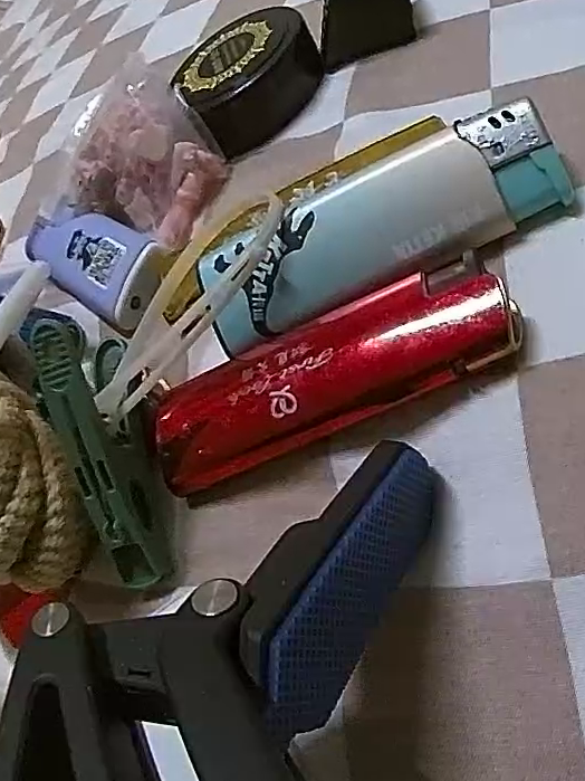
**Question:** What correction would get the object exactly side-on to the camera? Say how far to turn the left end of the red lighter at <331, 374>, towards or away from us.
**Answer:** Turn it 24 degrees towards us.

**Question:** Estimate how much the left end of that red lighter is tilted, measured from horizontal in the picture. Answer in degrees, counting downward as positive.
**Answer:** 23

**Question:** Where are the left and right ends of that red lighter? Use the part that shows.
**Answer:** <154, 452> and <513, 296>

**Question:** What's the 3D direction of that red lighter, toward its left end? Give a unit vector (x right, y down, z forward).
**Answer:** [-0.83, 0.35, 0.42]

